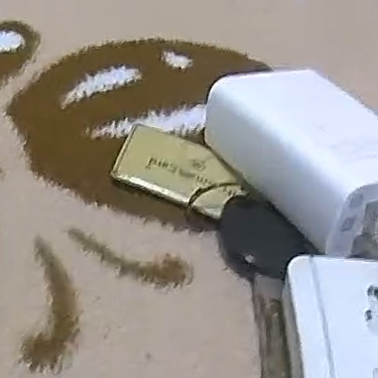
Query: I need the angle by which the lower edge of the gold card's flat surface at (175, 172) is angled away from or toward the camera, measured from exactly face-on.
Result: 48 degrees toward
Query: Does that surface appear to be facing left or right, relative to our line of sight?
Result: Right
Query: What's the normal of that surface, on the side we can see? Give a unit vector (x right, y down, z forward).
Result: x=0.16, y=-0.72, z=-0.68
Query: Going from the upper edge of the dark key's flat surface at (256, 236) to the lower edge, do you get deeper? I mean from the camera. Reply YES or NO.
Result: NO
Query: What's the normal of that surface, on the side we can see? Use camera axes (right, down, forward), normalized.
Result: x=0.03, y=-0.71, z=-0.70
